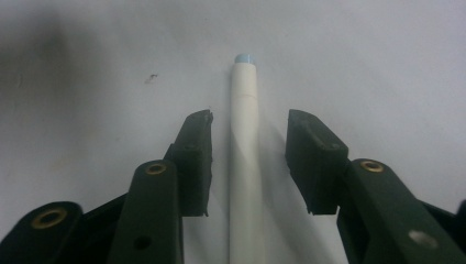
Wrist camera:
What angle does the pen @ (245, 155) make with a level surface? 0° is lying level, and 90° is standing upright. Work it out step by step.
Ends: upper (243, 55); lower (246, 263)
Axis, lower to upper (right, down, forward): (0.01, -0.90, 0.44)
Up: (0.02, -0.47, -0.88)
Result: 2°
